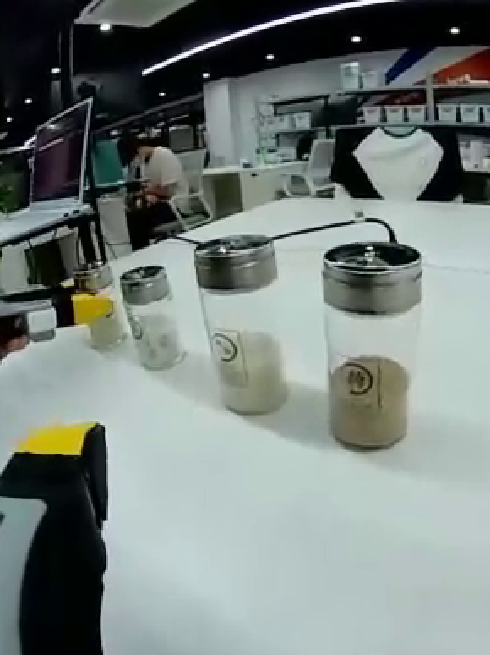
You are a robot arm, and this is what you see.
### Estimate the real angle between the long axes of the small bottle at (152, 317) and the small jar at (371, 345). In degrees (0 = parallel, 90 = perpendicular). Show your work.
Ends: upper (143, 266); lower (163, 368)
Axis, lower to upper (right, down, forward): [-0.09, -0.90, -0.44]
Other ends: upper (376, 242); lower (362, 448)
Other axis, lower to upper: [-0.09, -0.88, -0.46]
Result: 1°

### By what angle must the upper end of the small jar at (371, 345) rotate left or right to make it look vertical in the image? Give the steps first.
Ends: upper (376, 242); lower (362, 448)
Result: turn it left by 4°

